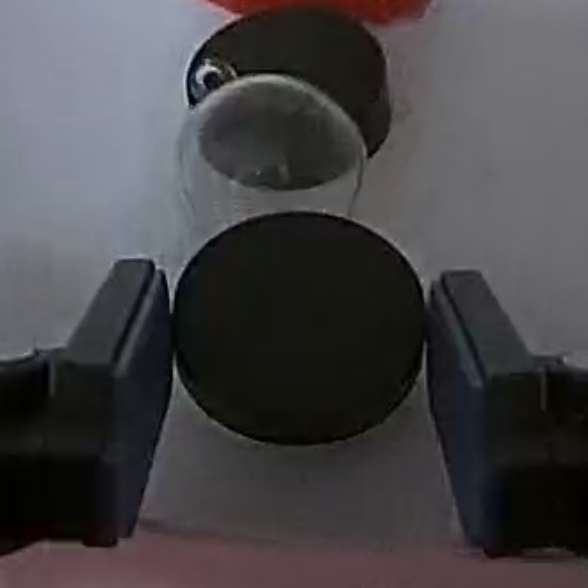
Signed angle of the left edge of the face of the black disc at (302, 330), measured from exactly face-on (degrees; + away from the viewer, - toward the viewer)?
-3

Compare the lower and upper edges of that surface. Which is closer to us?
Lower

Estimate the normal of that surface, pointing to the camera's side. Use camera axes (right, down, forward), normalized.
(0.04, -0.28, -0.96)

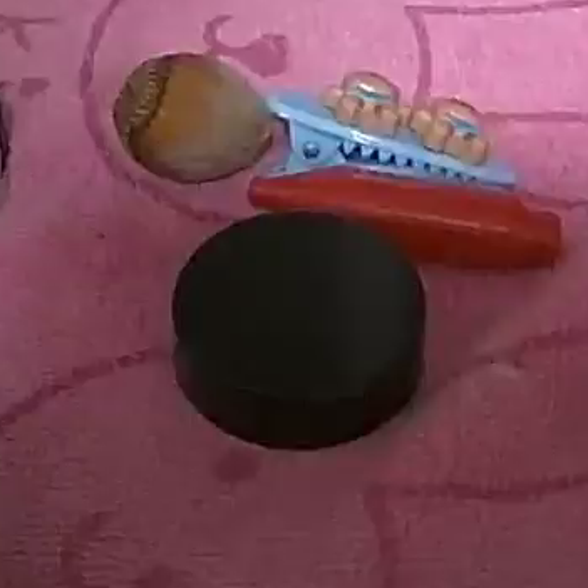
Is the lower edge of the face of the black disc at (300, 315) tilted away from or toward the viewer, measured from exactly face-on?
Toward

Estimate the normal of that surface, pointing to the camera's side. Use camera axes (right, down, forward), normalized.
(-0.01, -0.66, -0.75)

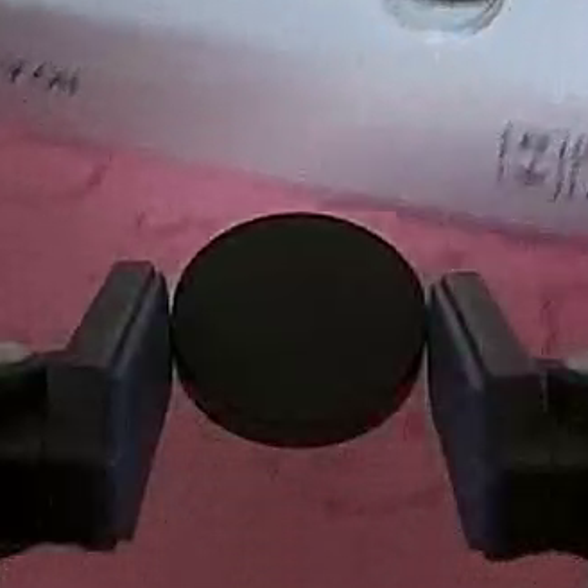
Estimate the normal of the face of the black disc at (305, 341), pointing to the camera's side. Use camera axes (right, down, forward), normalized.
(0.02, -0.40, -0.92)

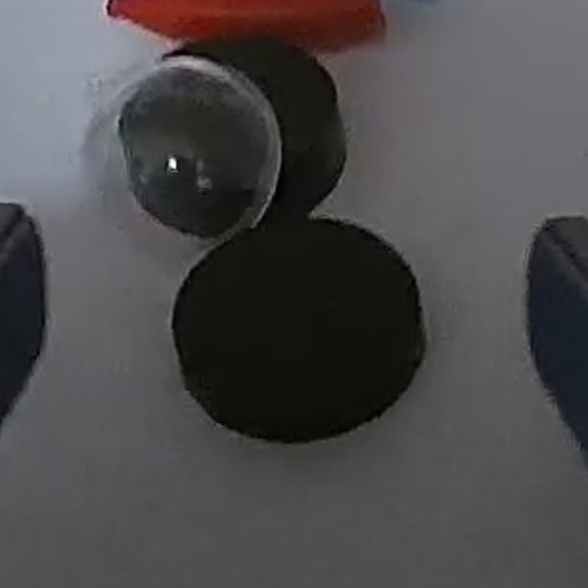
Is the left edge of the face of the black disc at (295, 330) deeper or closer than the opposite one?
Deeper

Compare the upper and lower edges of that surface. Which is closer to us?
Lower

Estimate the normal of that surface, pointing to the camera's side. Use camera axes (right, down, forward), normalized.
(-0.20, -0.45, -0.87)

